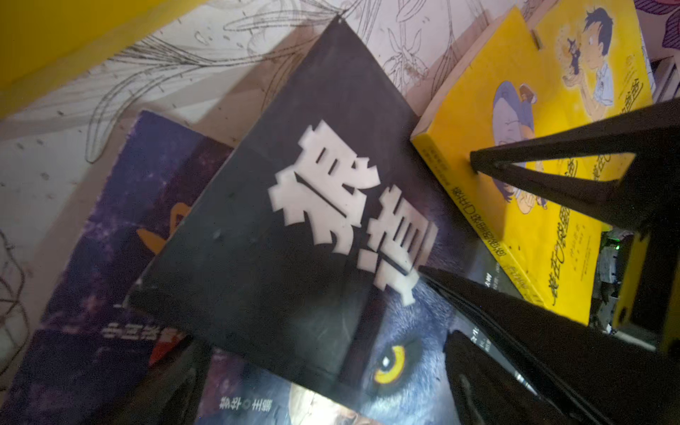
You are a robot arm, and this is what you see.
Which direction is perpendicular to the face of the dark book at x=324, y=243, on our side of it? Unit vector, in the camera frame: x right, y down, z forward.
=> x=0.52, y=-0.08, z=-0.85
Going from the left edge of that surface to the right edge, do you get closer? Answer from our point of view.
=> no
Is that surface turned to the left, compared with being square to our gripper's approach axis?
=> no
